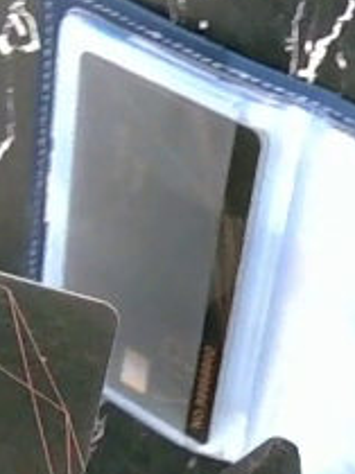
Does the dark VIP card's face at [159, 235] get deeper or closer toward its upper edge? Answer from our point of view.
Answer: closer
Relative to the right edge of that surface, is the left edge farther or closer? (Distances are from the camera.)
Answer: farther
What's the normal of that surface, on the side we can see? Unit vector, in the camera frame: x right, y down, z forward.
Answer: x=-0.70, y=0.22, z=-0.68
